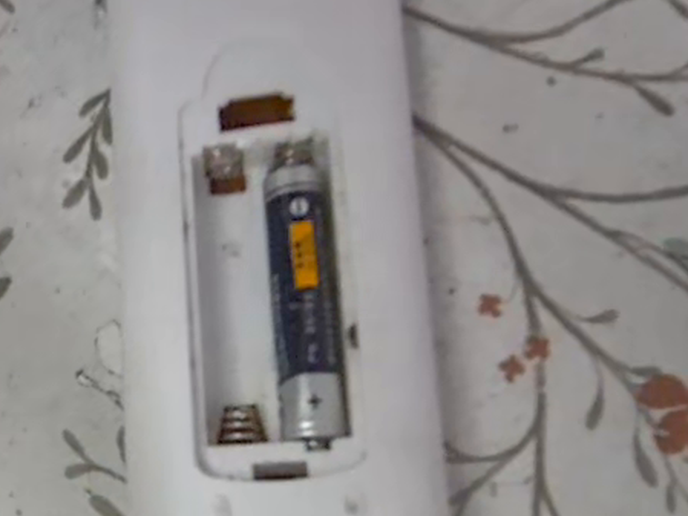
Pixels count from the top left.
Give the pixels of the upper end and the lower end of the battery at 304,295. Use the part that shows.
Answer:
293,139 and 315,447
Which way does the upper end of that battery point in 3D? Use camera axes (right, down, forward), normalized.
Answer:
x=-0.10, y=-0.93, z=0.34
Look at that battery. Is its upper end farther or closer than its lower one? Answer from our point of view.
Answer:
Farther
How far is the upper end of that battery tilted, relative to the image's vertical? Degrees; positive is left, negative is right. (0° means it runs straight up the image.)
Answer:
4
